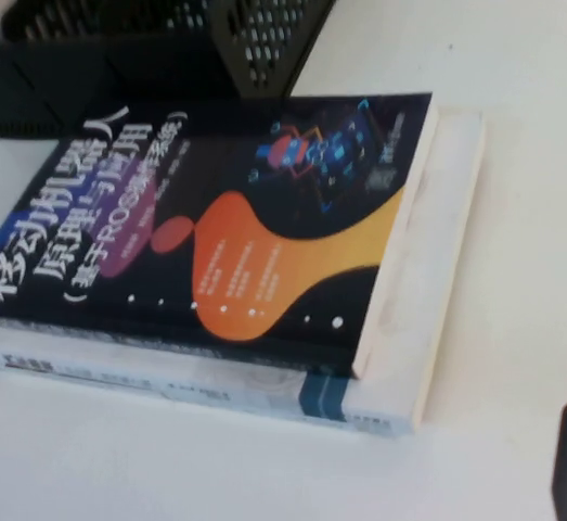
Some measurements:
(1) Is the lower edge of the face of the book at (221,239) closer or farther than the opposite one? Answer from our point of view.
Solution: Closer.
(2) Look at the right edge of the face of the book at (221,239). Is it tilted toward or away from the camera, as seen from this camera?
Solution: Toward.
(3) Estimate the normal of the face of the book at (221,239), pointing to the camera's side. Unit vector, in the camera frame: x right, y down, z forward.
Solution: (-0.31, -0.59, -0.75)
